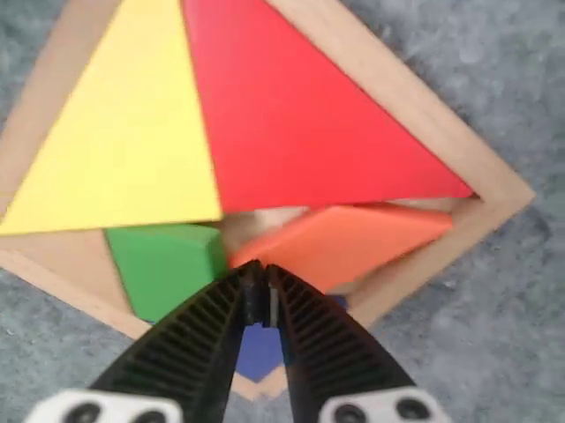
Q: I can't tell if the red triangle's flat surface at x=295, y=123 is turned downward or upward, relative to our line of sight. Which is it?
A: down
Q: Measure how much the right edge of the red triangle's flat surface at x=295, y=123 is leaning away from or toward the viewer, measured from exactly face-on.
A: 0 deg
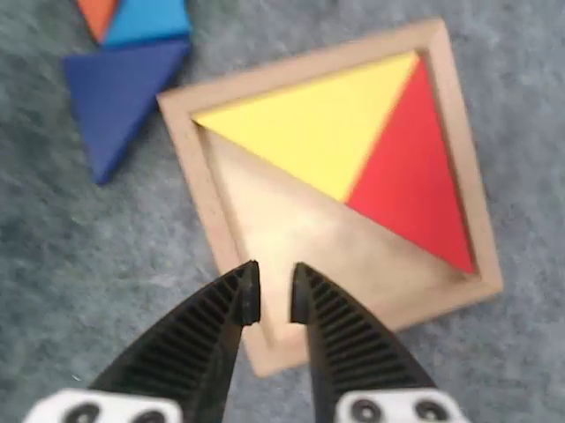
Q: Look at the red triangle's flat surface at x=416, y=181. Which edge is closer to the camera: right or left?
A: left
